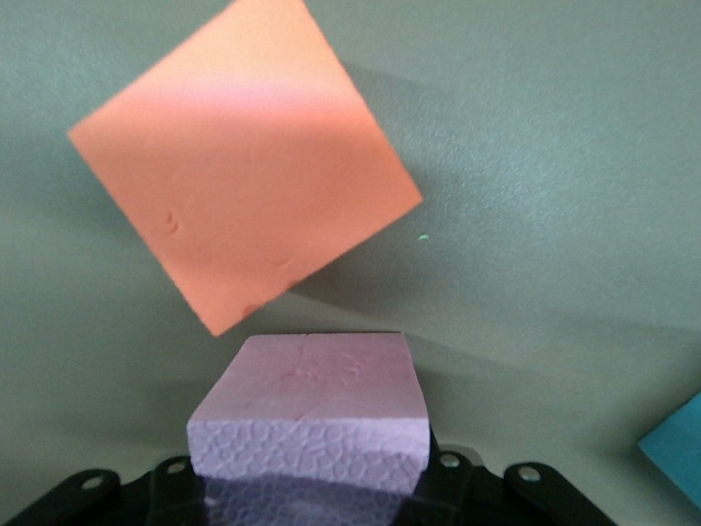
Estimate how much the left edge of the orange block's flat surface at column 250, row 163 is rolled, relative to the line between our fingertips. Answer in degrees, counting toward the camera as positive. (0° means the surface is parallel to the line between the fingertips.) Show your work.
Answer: Normal (right, down, forward): x=-0.06, y=0.19, z=-0.98
Line between the fingertips: x=1.00, y=-0.01, z=0.00
Result: -3
